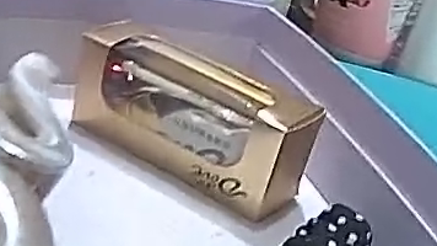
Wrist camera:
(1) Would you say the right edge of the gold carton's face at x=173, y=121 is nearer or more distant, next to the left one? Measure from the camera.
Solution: nearer
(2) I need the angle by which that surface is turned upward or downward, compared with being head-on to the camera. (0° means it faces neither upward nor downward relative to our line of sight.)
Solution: 15 degrees downward
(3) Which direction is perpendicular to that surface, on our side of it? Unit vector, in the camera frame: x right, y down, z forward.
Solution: x=-0.51, y=0.22, z=-0.83
